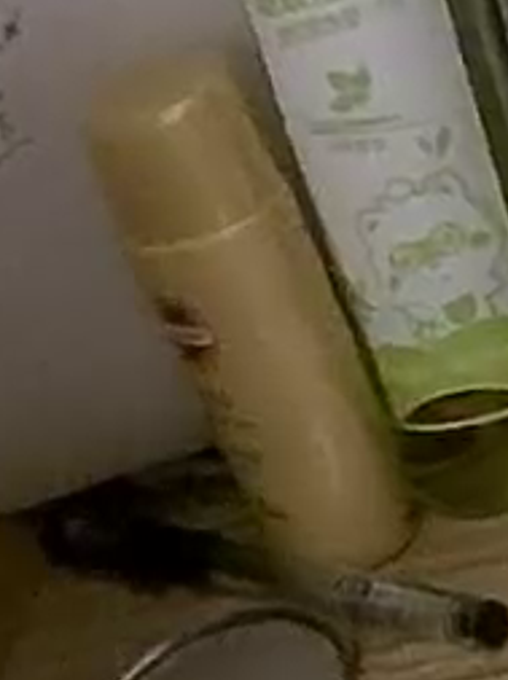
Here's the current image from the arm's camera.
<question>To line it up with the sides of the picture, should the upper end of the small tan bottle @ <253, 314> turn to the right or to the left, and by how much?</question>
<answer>turn it 23° right</answer>
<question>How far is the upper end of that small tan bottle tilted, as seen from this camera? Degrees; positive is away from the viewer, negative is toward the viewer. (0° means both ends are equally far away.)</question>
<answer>-22</answer>
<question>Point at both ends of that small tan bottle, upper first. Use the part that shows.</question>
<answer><152, 54> and <371, 569></answer>
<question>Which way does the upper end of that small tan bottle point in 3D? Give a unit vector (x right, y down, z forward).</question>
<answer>x=-0.42, y=-0.82, z=-0.38</answer>
